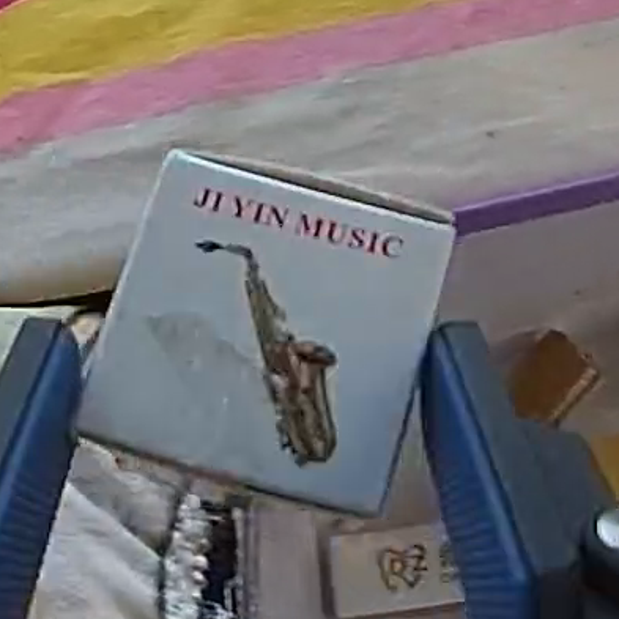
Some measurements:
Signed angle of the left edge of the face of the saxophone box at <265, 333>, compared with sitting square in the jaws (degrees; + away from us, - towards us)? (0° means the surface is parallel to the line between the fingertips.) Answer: -1
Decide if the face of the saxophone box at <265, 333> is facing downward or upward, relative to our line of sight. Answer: Up.
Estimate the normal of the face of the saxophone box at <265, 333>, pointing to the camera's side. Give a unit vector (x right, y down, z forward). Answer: [0.07, -0.23, -0.97]
